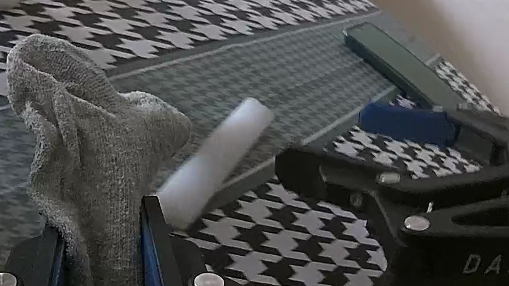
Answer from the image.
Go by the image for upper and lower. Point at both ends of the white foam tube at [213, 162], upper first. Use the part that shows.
[262, 103] and [162, 219]
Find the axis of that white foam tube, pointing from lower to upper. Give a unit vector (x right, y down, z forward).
[0.42, -0.55, 0.72]
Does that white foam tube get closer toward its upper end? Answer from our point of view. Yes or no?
no
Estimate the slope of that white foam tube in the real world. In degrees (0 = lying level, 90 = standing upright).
2°
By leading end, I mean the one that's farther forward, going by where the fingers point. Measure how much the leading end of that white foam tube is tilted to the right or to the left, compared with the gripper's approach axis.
right by 46°
